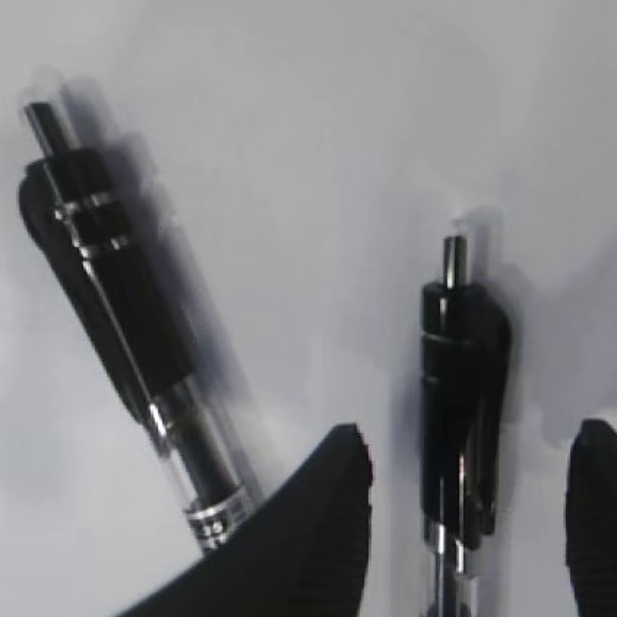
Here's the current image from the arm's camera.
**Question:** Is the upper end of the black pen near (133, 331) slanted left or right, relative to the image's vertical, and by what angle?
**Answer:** 26° left.

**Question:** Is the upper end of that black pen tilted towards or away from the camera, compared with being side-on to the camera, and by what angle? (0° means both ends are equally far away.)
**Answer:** 7° towards.

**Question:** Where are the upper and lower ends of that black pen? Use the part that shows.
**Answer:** (23, 106) and (235, 536)

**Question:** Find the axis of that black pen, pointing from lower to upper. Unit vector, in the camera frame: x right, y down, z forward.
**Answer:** [-0.38, -0.91, -0.18]

